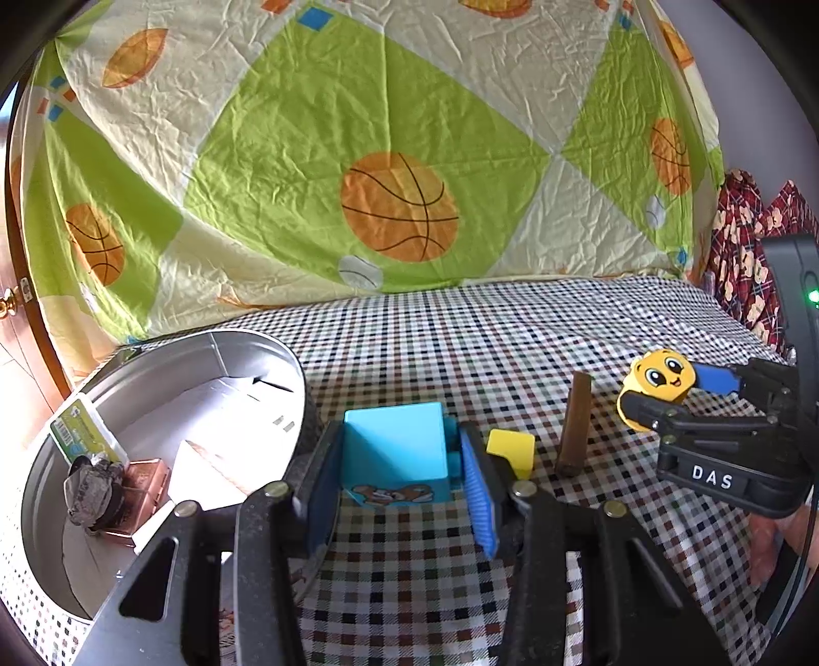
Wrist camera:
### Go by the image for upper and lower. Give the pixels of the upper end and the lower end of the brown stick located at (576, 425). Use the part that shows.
(582, 371) and (566, 479)

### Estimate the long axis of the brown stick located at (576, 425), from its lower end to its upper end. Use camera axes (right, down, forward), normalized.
[0.48, -0.48, 0.73]

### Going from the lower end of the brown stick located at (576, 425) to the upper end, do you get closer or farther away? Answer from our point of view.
Farther away.

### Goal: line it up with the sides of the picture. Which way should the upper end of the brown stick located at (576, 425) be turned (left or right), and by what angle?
Turn it 9° left.

